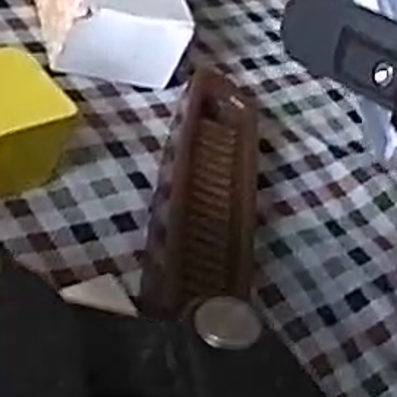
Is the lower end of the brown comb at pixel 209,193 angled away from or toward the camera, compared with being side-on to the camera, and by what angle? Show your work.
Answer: Ends: lower 190,319; upper 221,65
Axis, upper to lower (right, down, forward): [-0.06, 0.62, -0.78]
Result: 53° toward
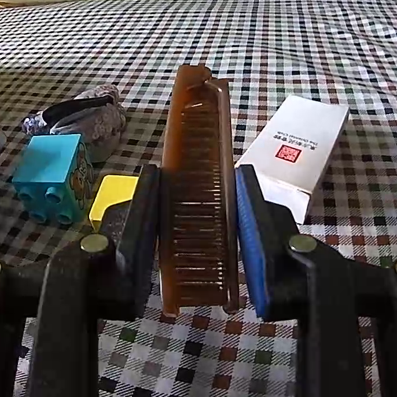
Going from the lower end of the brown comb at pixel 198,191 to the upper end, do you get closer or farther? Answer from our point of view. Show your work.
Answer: Ends: upper 200,65; lower 197,316
Axis, lower to upper (right, down, forward): [0.01, -0.92, 0.39]
Result: Farther
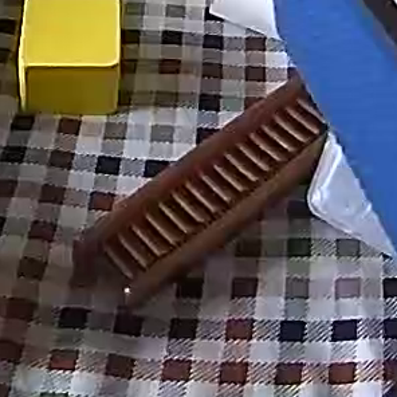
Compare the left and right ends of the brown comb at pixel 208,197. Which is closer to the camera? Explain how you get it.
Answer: Ends: left 88,283; right 320,103
Axis, right to left (right, down, forward): [-0.71, 0.57, -0.41]
Result: Left
